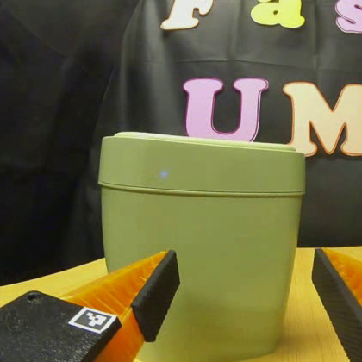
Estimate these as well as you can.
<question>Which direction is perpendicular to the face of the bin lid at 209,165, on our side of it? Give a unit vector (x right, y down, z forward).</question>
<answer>x=0.13, y=0.11, z=-0.99</answer>
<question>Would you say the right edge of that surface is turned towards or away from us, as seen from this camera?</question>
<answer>Away</answer>
